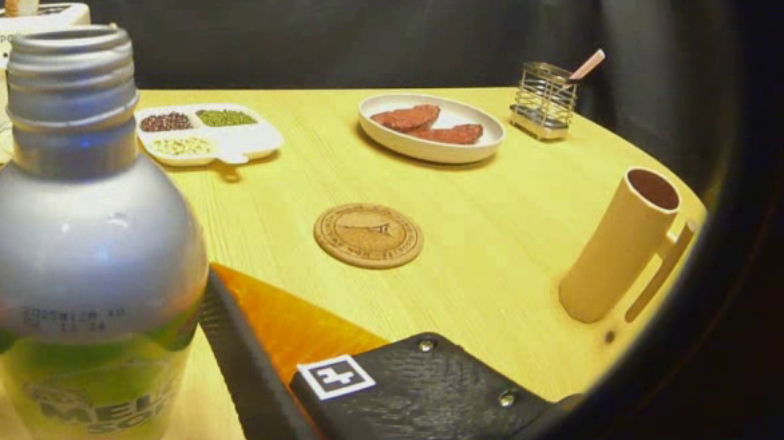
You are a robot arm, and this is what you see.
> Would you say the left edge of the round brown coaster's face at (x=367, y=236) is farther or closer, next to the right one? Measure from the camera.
closer
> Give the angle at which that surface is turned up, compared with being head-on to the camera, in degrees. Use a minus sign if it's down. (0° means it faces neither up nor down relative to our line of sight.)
50
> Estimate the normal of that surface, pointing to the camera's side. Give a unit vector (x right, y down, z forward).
(0.19, -0.79, -0.59)
